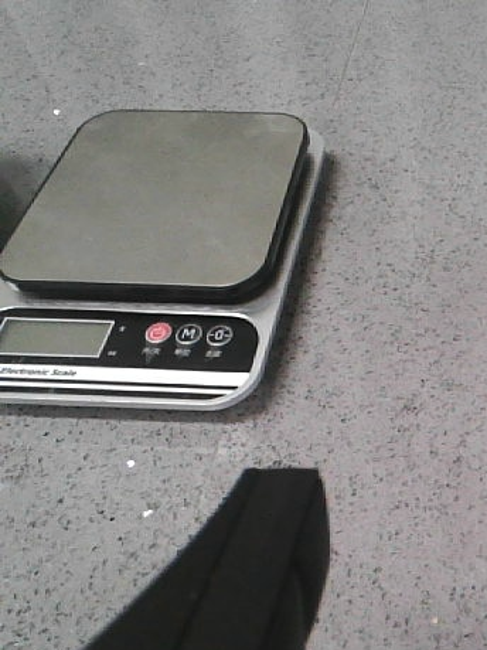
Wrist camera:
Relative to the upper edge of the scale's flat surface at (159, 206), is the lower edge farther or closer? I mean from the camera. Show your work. Normal (right, down, forward): x=-0.23, y=-0.63, z=-0.74
Result: Closer.
